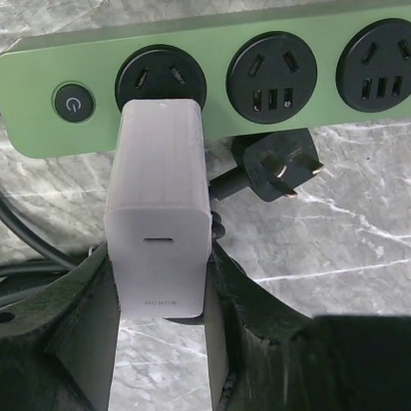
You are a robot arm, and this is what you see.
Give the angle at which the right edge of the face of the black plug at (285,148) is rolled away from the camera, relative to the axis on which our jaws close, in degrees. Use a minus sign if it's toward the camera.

12

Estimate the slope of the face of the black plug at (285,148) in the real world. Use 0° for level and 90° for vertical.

12°

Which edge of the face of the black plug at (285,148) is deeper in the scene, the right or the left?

The right edge

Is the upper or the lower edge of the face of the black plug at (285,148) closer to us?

The upper edge

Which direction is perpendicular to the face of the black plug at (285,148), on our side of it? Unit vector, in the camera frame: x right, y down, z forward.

(0.27, 0.40, -0.88)

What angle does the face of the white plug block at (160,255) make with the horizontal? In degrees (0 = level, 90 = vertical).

10°

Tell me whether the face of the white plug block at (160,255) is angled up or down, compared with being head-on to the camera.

Down

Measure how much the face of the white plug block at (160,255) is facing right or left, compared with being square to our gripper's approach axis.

1° right

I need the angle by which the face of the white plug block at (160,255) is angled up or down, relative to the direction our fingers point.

10° up

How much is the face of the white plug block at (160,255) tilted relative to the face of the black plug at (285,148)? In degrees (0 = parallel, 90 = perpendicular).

21°

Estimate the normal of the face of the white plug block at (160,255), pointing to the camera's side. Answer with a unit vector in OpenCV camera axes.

(0.06, 0.66, -0.75)

